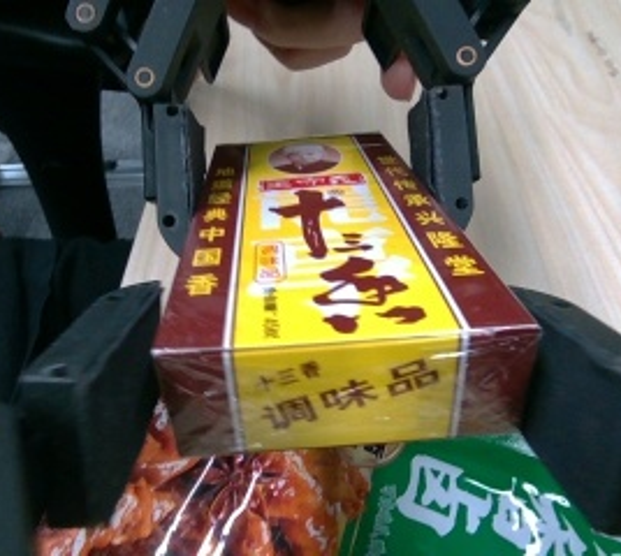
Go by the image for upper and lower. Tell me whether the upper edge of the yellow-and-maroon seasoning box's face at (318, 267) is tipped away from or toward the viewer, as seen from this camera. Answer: away
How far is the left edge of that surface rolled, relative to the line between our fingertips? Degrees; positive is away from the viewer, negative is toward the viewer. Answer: 3
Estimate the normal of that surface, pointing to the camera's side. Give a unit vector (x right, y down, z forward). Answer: (-0.01, -0.81, -0.58)
